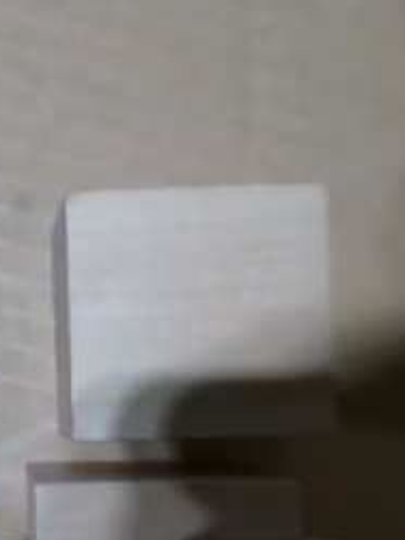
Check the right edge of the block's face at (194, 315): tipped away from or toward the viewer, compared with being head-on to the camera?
away from the viewer
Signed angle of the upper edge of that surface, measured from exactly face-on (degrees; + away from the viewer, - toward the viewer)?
5
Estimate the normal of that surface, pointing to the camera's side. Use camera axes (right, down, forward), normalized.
x=0.18, y=-0.13, z=-0.97
